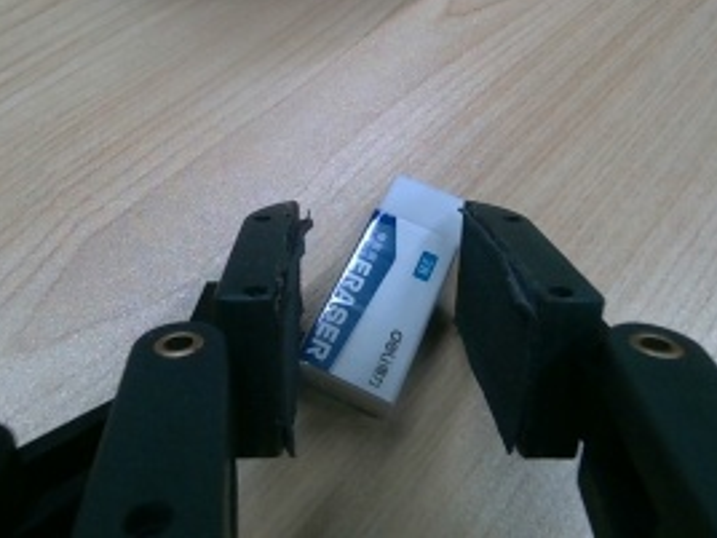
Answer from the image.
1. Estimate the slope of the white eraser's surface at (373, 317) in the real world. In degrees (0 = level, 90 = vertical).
1 degree
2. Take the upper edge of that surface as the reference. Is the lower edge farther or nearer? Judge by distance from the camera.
nearer
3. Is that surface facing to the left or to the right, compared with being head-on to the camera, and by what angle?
to the right by 8 degrees
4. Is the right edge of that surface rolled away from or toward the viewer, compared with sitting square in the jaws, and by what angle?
away from the viewer by 3 degrees
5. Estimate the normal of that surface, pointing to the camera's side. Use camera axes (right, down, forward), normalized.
x=0.11, y=-0.41, z=-0.90
